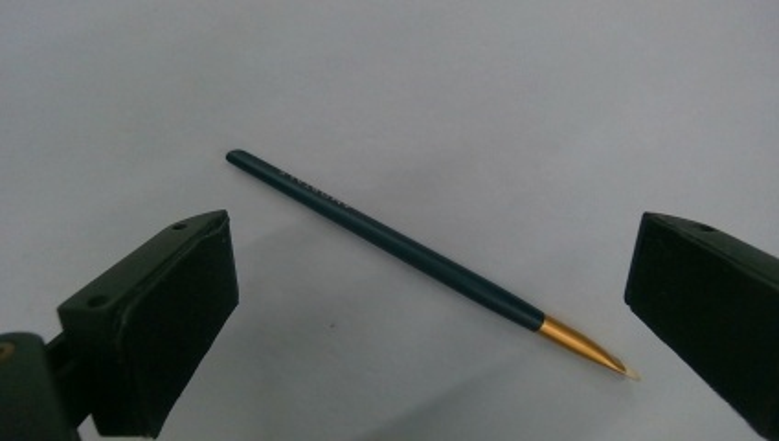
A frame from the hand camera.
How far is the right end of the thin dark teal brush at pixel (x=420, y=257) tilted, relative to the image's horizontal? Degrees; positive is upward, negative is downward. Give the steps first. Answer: Ends: right (x=635, y=375); left (x=228, y=152)
Result: -29
